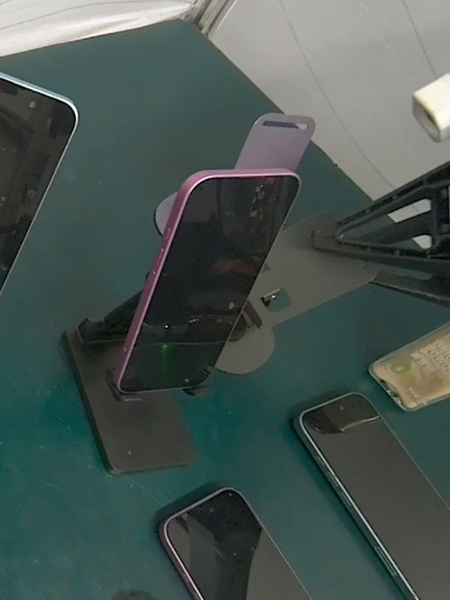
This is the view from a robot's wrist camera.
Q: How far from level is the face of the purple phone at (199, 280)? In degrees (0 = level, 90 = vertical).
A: 65°
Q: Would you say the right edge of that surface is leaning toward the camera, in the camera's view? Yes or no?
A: no
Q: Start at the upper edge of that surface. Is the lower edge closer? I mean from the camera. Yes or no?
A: no
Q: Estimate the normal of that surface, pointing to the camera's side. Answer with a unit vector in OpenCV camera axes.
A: [0.56, 0.55, -0.62]
